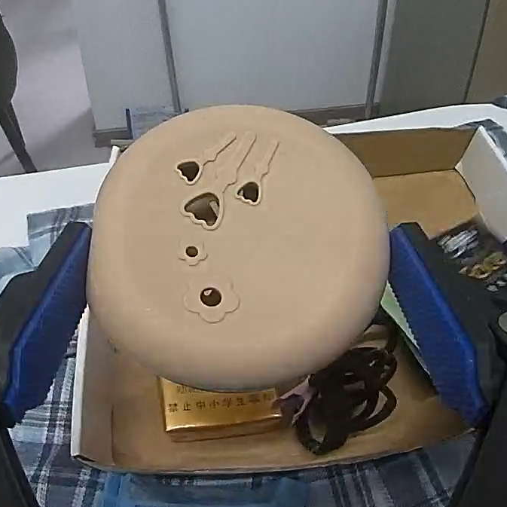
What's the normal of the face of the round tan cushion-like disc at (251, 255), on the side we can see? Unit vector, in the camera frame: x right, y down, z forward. (0.05, -0.36, -0.93)
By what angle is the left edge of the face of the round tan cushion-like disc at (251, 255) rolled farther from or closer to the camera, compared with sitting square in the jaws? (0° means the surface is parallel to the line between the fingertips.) Closer to the camera by 1°.
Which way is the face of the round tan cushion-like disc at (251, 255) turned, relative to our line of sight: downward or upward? Upward.
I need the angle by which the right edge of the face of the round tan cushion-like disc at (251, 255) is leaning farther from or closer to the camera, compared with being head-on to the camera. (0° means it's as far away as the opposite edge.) Farther from the camera by 3°.
